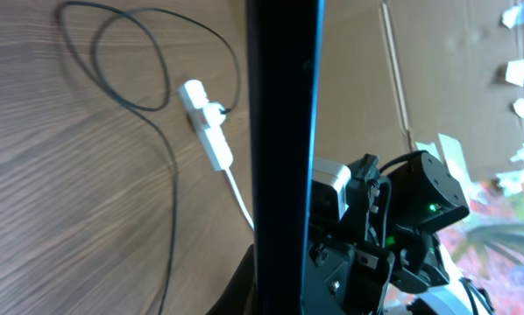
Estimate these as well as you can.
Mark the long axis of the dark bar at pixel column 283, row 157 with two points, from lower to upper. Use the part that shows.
column 280, row 314 and column 286, row 0

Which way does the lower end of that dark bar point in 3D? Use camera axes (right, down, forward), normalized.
[0.01, 0.92, 0.40]

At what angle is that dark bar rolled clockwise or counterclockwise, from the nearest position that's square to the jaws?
0°

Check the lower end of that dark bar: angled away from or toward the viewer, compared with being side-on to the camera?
Away from the viewer

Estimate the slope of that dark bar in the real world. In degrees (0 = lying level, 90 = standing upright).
20°

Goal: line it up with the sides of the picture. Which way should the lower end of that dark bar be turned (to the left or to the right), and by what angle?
Turn it 1° to the right

